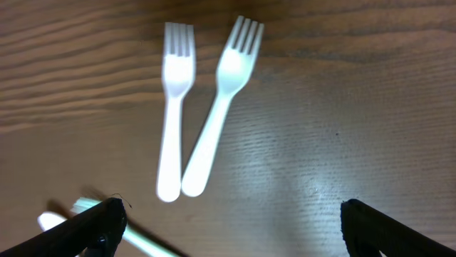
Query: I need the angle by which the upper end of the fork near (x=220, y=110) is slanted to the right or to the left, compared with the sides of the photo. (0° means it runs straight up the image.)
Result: right by 21 degrees
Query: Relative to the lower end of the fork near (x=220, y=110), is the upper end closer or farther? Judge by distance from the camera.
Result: closer
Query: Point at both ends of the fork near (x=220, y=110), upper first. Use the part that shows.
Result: (x=254, y=20) and (x=187, y=195)
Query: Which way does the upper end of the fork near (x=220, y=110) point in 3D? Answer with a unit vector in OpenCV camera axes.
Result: x=0.36, y=-0.88, z=-0.31
